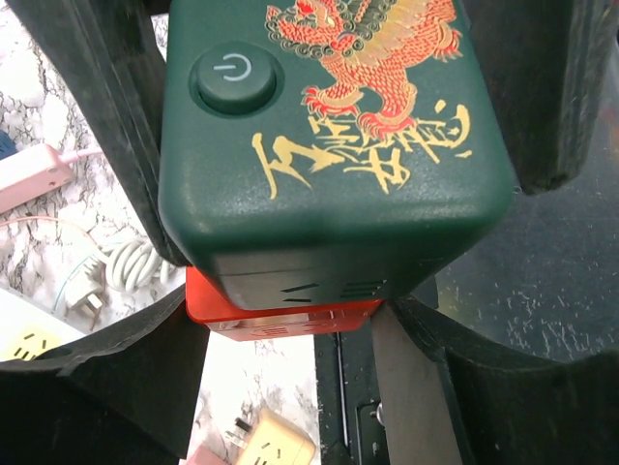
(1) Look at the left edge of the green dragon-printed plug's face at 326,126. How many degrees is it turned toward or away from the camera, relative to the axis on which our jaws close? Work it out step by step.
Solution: Normal (right, down, forward): (0.02, -0.33, -0.94)
Line between the fingertips: (1.00, 0.00, -0.01)
Result: Toward by 2°
